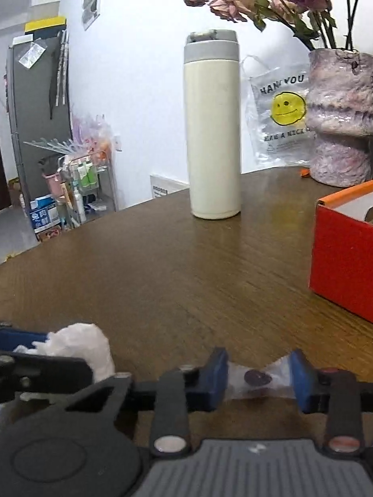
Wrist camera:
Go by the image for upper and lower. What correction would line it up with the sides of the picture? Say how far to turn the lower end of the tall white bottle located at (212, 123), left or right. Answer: turn it left by 2 degrees
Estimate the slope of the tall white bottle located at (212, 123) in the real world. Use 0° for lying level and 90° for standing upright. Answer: 90 degrees
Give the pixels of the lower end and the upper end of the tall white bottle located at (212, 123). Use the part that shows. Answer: (217, 220) and (210, 29)
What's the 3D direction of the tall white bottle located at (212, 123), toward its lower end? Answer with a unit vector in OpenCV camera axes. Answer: x=0.13, y=0.88, z=0.47
